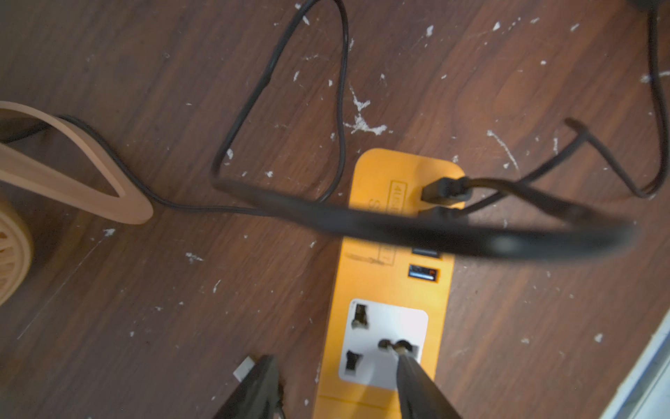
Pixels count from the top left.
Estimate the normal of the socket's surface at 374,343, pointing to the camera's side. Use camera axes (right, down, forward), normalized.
x=0.05, y=-0.23, z=-0.97
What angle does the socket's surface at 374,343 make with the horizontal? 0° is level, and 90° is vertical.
7 degrees
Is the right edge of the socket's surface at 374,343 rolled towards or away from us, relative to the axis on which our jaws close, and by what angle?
away from us by 3 degrees
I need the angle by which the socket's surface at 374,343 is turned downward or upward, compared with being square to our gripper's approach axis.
upward by 38 degrees
